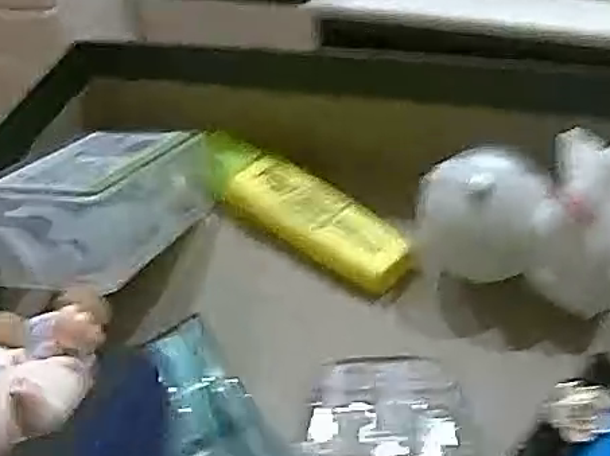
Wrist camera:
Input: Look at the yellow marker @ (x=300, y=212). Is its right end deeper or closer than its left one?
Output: closer
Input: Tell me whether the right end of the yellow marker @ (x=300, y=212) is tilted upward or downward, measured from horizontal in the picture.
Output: down
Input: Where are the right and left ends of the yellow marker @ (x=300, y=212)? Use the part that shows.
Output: (x=402, y=278) and (x=200, y=145)
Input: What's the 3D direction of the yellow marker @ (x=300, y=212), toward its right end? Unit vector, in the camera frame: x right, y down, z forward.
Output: [0.71, 0.46, -0.54]
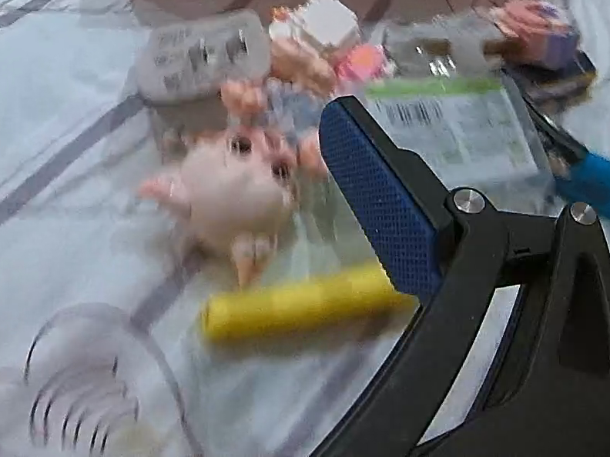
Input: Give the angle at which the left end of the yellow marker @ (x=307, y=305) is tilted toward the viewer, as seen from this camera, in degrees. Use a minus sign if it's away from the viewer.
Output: 18
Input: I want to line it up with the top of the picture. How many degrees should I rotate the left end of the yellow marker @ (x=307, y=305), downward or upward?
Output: turn it 13 degrees up
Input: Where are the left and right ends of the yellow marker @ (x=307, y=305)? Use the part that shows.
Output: (x=200, y=323) and (x=412, y=275)
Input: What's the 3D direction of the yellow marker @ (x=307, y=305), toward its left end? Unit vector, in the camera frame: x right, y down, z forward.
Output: [-0.94, 0.15, -0.31]
